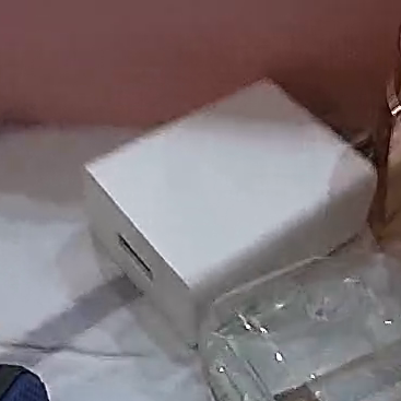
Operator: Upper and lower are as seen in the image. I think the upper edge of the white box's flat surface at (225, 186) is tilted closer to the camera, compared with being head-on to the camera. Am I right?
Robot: Nope
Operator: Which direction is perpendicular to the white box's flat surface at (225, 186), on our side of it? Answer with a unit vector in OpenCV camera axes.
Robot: (0.01, -0.62, -0.78)
